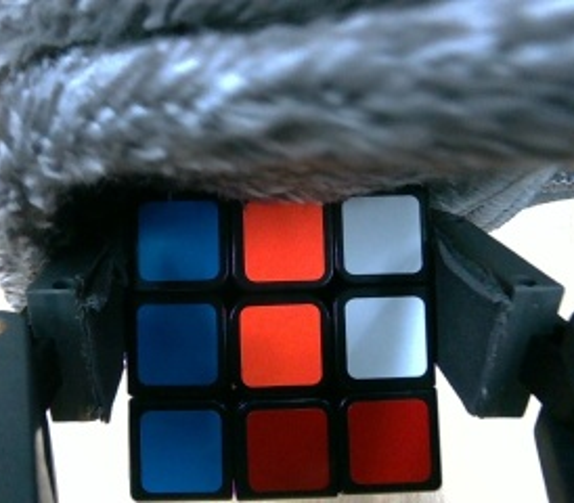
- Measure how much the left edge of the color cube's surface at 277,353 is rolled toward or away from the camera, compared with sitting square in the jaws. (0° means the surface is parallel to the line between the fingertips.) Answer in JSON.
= {"direction": "away", "degrees": 1}
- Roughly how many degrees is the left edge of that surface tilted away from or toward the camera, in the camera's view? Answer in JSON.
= {"direction": "toward", "degrees": 3}
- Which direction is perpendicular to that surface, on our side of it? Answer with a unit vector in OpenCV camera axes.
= [0.07, -0.07, -0.99]
